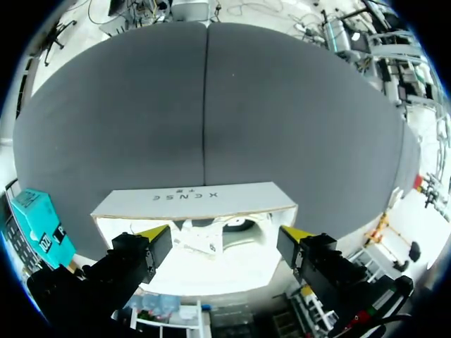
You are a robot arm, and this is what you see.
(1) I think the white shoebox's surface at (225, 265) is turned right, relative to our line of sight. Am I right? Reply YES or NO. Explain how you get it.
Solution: Normal (right, down, forward): (0.14, 0.31, -0.94)
Result: YES
